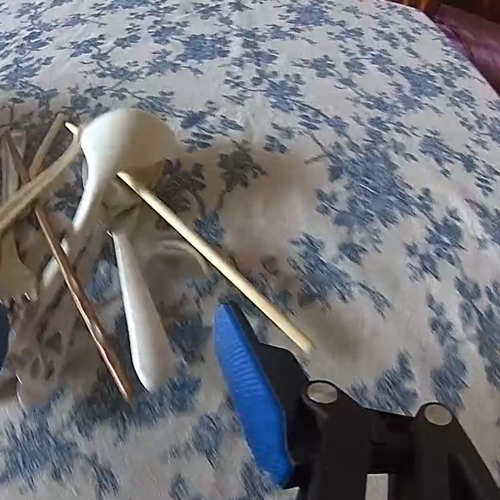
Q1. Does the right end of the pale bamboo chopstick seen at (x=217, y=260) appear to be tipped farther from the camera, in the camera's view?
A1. No

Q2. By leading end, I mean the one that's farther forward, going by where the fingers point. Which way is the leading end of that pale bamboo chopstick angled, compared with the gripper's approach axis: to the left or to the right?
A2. To the left

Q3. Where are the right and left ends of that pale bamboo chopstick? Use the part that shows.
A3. (x=312, y=350) and (x=120, y=171)

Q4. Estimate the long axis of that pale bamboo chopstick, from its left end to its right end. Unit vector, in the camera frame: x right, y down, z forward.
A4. x=0.73, y=0.64, z=-0.25

